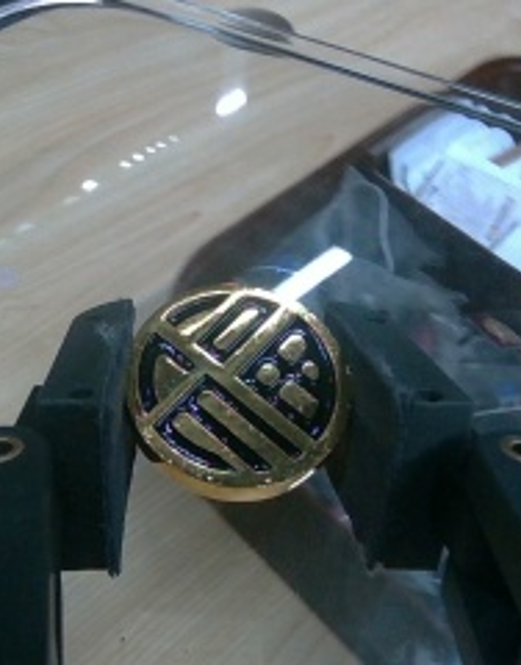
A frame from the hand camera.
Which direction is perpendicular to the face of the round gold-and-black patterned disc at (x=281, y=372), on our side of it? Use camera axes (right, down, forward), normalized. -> x=0.11, y=-0.37, z=-0.92
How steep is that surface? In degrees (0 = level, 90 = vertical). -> 13 deg
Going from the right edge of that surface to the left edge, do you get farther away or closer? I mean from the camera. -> closer
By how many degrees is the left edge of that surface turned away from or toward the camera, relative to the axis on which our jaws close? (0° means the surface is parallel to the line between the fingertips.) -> away by 1 deg
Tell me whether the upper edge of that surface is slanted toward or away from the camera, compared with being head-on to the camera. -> away
